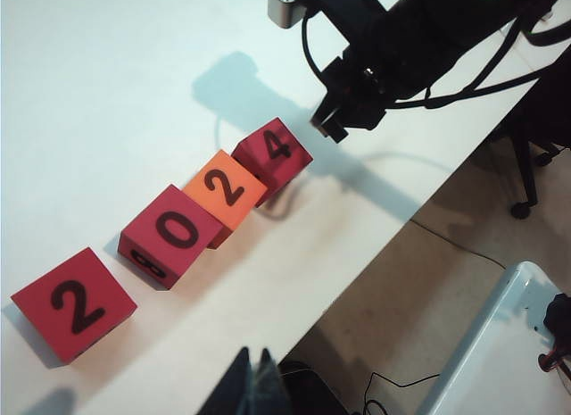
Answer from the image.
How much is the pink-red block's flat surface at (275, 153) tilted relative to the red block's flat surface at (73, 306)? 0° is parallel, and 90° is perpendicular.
3°
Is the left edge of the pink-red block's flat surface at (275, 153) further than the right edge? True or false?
False
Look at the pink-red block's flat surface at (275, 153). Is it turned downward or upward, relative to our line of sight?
Upward
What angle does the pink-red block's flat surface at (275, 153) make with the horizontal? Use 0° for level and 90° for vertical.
4°
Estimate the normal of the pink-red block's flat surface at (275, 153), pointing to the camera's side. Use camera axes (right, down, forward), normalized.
x=0.44, y=-0.29, z=-0.85
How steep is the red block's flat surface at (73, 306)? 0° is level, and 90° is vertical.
2°
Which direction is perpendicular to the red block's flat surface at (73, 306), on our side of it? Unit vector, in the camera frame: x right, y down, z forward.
x=0.39, y=-0.32, z=-0.86
